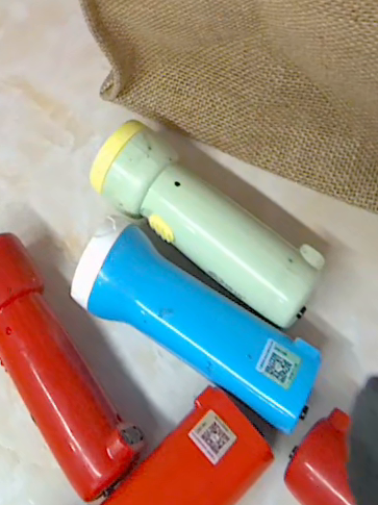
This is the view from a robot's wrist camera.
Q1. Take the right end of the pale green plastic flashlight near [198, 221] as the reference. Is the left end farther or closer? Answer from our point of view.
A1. farther

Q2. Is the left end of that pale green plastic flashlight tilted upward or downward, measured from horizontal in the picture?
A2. upward

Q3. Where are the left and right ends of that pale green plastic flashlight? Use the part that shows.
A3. [102, 145] and [306, 307]

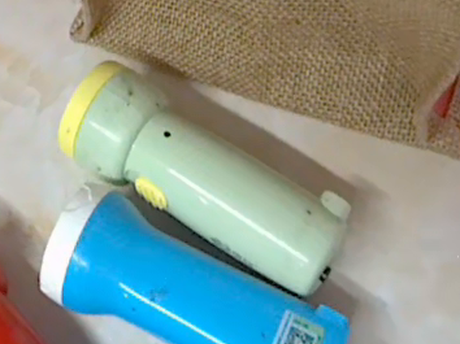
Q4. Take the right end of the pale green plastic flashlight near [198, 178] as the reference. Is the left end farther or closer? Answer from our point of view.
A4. farther

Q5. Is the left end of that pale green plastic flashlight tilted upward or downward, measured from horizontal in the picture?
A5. upward

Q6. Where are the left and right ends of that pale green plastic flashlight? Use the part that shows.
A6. [73, 94] and [329, 267]

